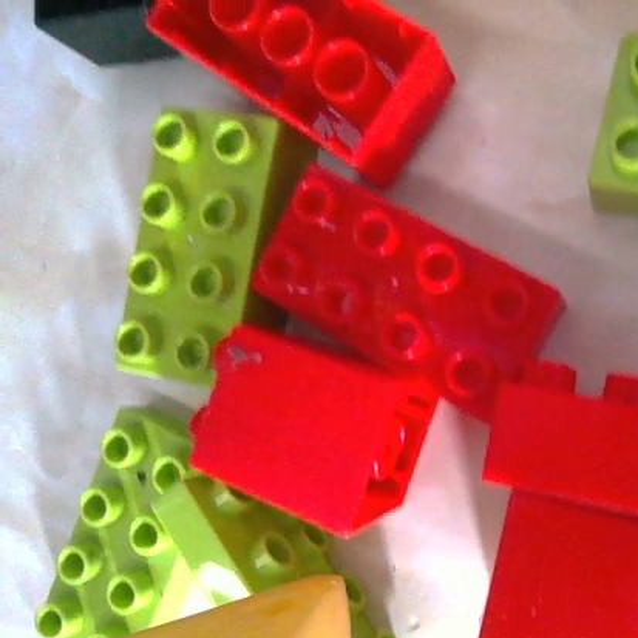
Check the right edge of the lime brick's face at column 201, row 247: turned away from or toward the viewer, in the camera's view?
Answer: toward
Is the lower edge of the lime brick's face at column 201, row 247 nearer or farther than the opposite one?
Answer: nearer
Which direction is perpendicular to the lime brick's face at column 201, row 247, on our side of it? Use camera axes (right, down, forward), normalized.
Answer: x=-0.46, y=-0.11, z=-0.88
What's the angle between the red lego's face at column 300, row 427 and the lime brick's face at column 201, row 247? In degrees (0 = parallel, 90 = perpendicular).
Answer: 1°
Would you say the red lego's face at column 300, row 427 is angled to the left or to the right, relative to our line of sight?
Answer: left
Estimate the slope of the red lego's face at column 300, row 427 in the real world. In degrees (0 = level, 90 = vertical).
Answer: 1°
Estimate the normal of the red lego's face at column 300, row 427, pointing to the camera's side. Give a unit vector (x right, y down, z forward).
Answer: x=-0.46, y=-0.10, z=-0.88
